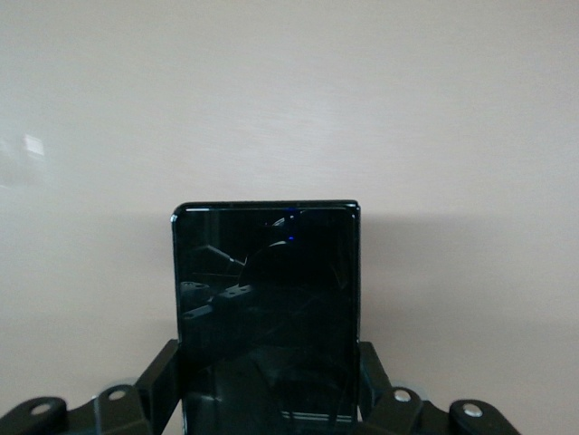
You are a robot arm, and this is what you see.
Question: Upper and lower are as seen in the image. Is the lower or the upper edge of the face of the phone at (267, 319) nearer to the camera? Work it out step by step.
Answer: Normal (right, down, forward): x=-0.06, y=0.10, z=-0.99
Result: Upper.

